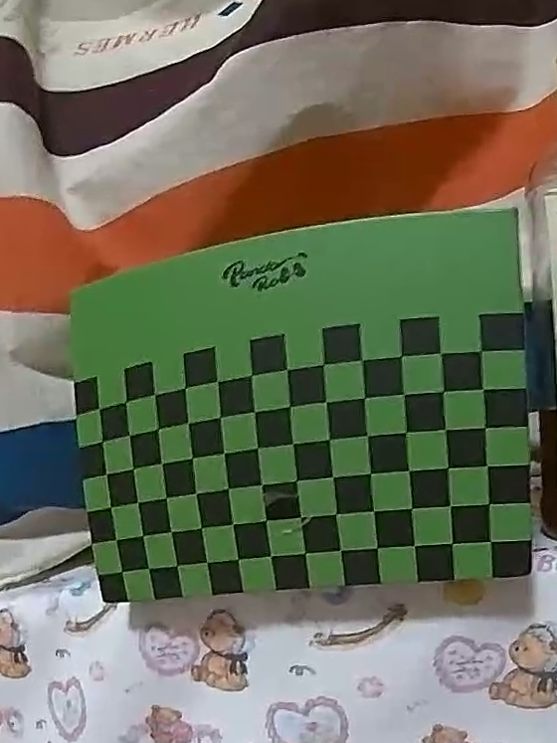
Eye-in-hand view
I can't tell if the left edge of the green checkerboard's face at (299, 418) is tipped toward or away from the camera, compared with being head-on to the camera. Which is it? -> Away.
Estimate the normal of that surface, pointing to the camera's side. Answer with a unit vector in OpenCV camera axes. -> (-0.31, -0.06, -0.95)
